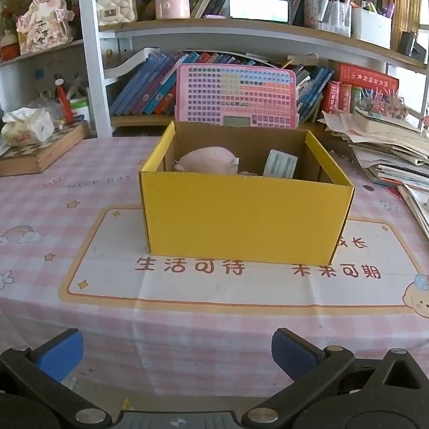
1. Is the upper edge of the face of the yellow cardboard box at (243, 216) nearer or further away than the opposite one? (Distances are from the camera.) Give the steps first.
Normal (right, down, forward): [-0.04, 0.56, -0.83]
Result: nearer
